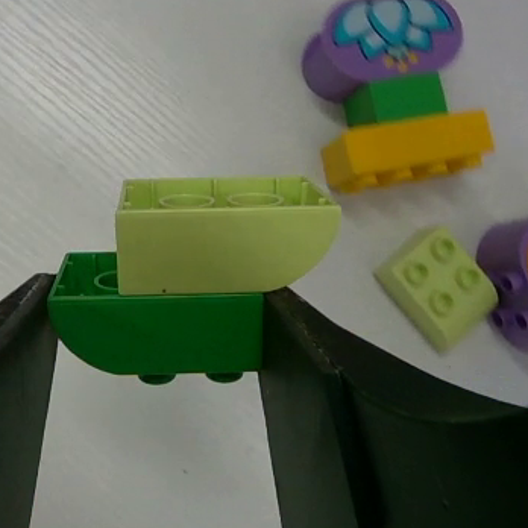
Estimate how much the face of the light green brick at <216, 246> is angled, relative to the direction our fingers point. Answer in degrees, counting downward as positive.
-33
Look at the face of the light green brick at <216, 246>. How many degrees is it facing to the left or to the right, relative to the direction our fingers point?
1° to the right
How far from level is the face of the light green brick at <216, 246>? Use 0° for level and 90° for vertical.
25°
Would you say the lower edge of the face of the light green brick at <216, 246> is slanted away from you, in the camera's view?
Yes
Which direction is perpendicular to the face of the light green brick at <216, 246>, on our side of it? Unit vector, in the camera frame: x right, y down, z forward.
[0.17, 0.36, -0.92]
